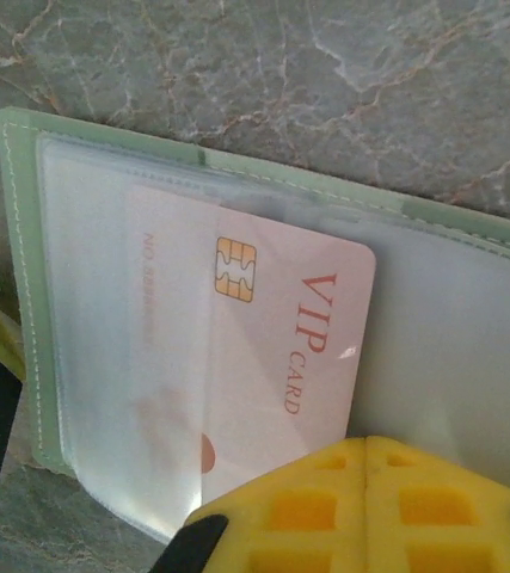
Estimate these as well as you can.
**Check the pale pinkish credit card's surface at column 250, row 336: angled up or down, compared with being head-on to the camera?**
down

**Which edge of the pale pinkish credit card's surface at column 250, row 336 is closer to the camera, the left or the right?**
right

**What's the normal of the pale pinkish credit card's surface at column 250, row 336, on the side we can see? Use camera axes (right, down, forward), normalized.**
(-0.61, 0.21, -0.77)

